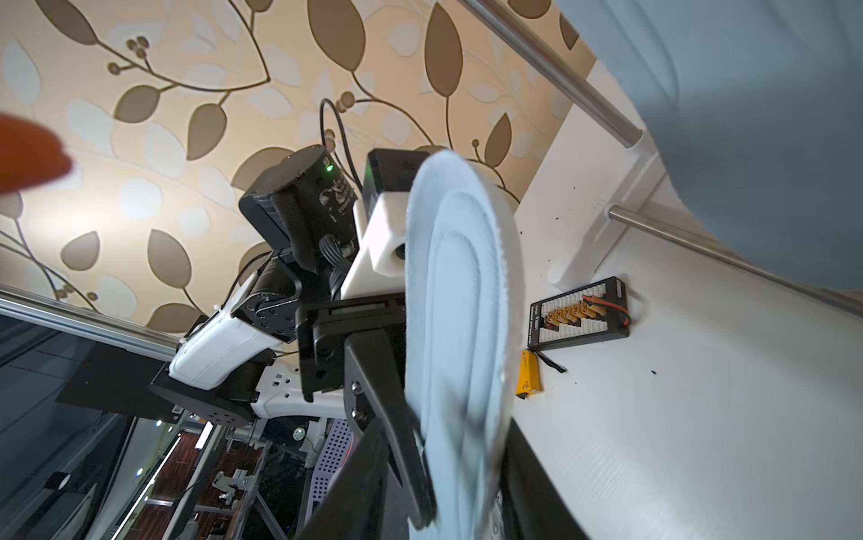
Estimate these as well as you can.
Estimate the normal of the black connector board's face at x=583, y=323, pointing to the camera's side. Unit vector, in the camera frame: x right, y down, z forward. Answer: (-0.86, -0.39, -0.33)
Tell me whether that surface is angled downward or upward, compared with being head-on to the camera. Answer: Up.
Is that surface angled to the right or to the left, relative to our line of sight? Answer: Left.
